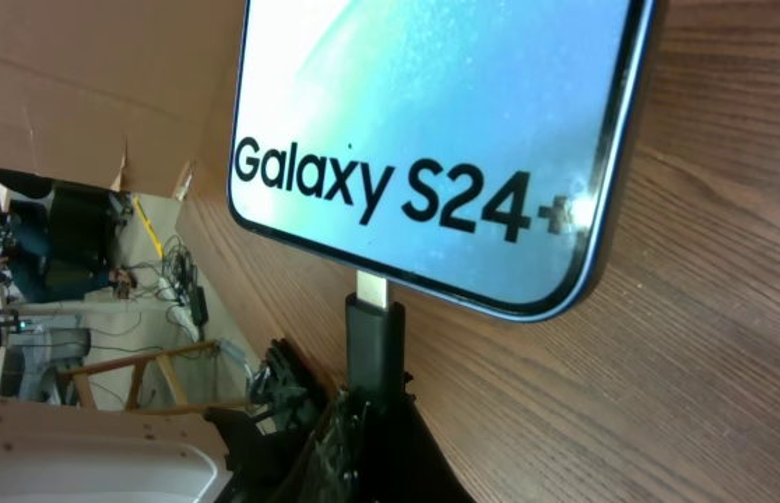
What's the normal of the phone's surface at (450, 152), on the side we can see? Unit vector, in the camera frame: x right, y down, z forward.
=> [-0.54, -0.01, -0.84]
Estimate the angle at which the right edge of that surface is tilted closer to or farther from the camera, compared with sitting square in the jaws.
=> 33° closer
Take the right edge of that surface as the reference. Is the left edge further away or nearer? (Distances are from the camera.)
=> Further away
